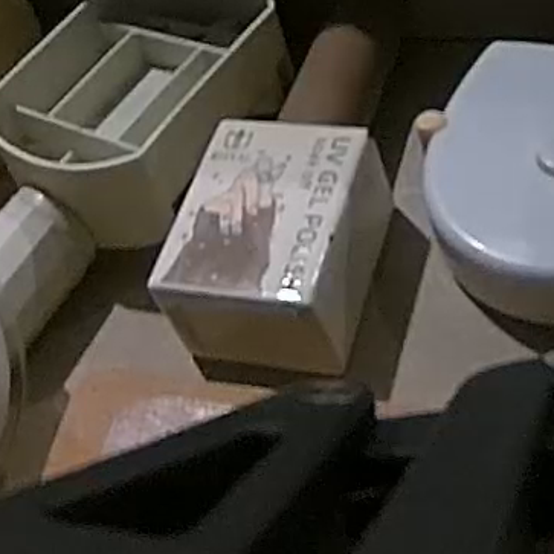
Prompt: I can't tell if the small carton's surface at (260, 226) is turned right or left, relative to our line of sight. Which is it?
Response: Left

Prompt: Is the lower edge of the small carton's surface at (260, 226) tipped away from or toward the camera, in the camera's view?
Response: Toward

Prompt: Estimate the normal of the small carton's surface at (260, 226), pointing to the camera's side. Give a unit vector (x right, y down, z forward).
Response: [-0.28, -0.58, -0.77]

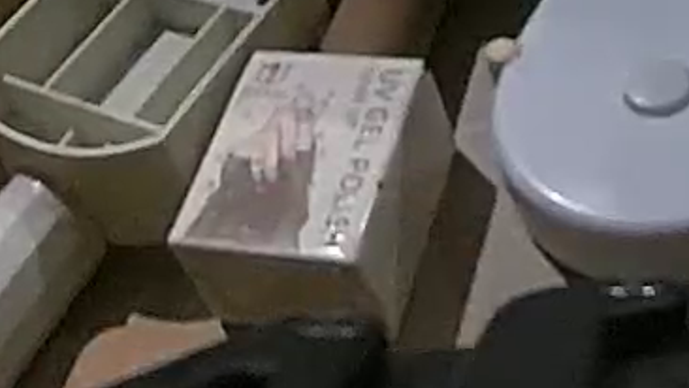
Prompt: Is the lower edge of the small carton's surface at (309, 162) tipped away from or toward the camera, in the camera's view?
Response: Toward

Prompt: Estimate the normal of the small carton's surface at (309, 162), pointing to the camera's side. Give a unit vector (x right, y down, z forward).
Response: [-0.31, -0.62, -0.72]

